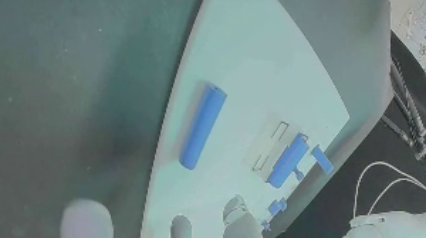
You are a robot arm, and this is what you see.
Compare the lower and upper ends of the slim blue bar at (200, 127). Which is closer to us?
upper
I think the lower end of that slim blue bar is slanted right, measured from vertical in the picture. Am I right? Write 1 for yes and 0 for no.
0
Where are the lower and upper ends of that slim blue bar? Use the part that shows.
(185, 167) and (217, 87)
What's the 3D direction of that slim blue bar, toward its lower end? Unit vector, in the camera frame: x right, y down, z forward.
(-0.45, 0.87, 0.21)
